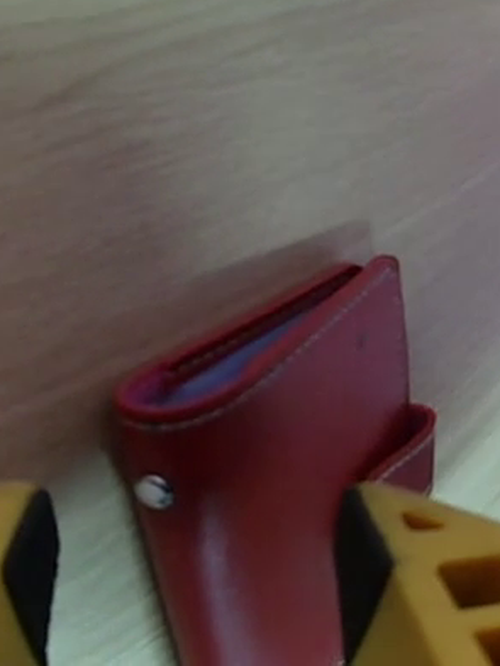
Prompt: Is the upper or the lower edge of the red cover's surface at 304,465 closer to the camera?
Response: The upper edge.

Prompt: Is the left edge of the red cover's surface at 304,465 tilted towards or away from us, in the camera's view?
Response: Towards us.

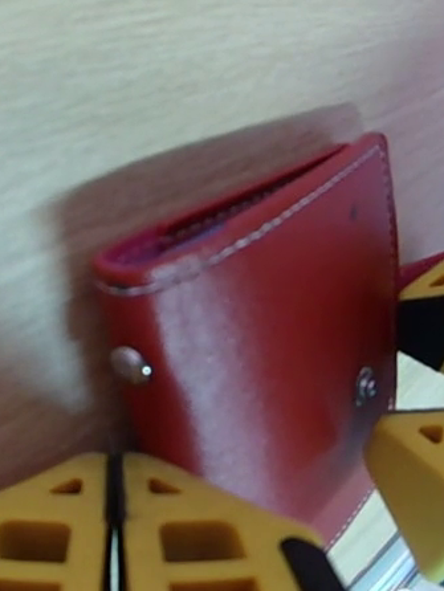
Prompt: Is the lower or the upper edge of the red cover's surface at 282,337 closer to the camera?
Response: The upper edge.

